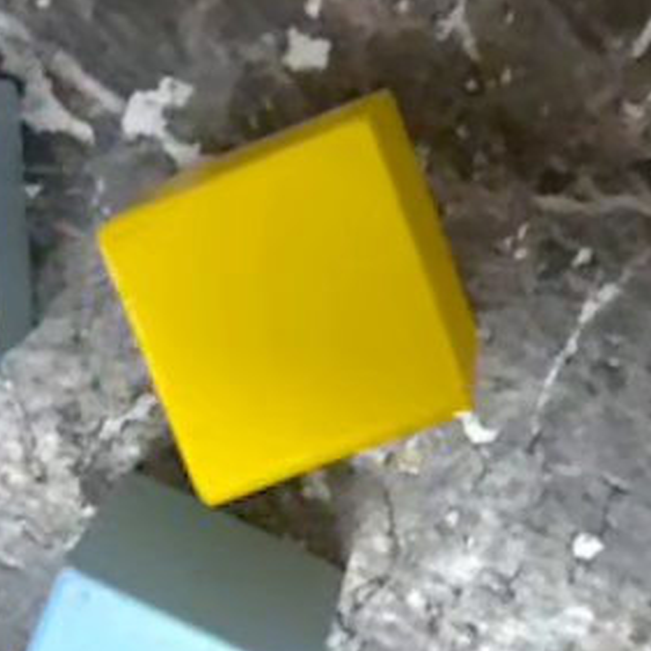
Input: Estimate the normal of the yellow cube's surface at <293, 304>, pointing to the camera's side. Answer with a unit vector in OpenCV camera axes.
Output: [-0.11, 0.23, -0.97]
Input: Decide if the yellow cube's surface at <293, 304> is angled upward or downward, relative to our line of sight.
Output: Down.
